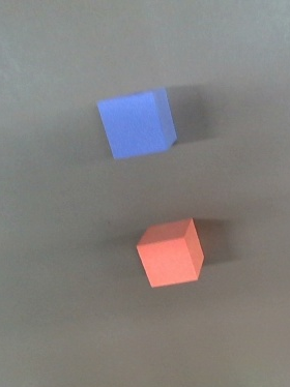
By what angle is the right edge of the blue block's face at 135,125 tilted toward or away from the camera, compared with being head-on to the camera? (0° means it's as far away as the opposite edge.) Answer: 18° toward the camera
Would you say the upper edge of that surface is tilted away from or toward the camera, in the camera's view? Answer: toward the camera
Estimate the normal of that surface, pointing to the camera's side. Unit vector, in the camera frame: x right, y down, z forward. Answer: (-0.28, 0.34, -0.90)
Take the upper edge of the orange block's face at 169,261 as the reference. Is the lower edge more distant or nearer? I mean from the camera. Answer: more distant
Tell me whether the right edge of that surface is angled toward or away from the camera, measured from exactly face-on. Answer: toward the camera
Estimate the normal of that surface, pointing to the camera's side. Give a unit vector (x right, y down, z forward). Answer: (-0.26, 0.33, -0.91)
